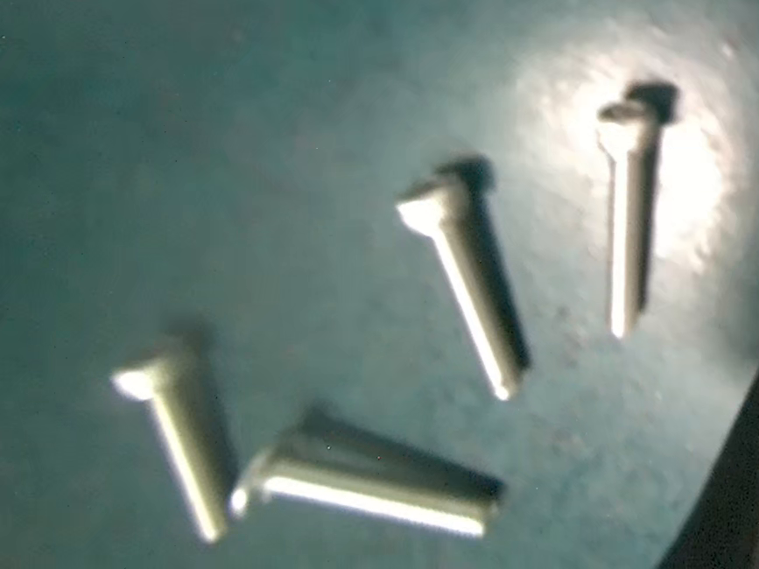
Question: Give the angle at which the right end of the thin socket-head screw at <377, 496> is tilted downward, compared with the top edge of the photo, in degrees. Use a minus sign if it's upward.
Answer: 13

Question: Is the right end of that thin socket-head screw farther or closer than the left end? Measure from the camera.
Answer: closer

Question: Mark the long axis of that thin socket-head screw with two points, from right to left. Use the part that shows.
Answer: <491, 523> and <248, 466>

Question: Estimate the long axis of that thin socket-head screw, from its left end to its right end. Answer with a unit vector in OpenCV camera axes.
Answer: x=0.85, y=0.37, z=-0.38

